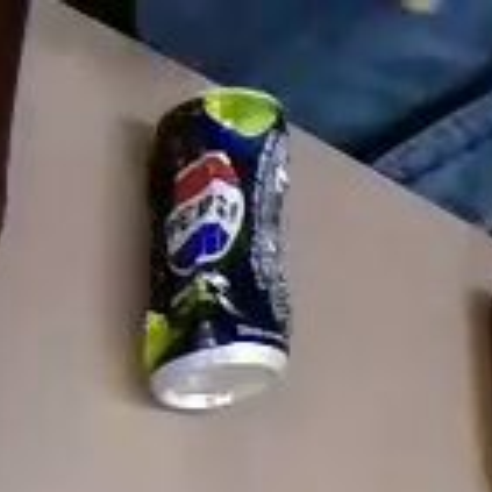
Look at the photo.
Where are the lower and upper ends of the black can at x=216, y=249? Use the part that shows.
x=218, y=408 and x=223, y=91
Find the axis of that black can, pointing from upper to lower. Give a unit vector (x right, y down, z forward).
[0.04, 0.91, -0.42]
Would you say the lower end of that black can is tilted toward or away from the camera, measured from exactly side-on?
Toward.
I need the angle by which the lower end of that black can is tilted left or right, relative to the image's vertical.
Left by 1 deg.
